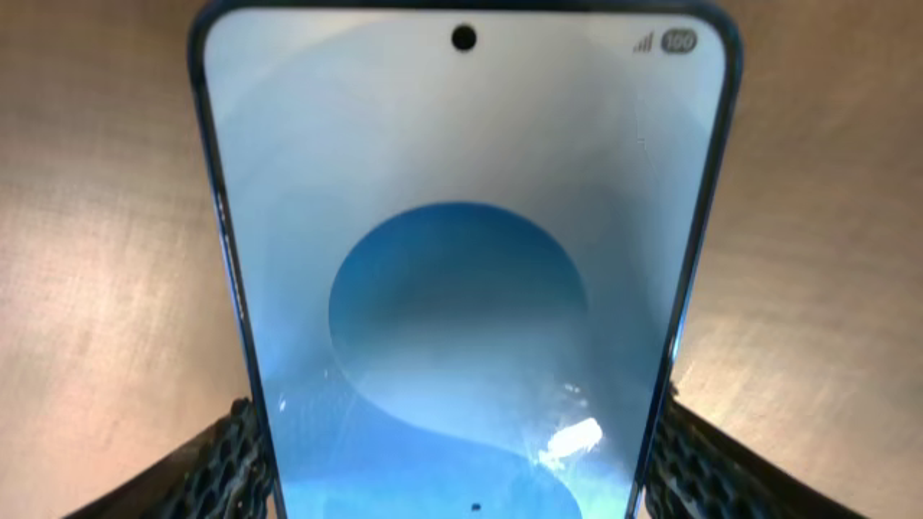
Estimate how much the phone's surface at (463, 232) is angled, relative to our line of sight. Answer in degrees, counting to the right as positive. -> 1
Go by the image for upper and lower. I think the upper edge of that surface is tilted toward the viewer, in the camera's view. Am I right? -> yes
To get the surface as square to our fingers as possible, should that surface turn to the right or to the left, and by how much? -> turn it left by 1 deg
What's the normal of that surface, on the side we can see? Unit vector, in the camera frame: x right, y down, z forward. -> [0.01, 0.37, -0.93]
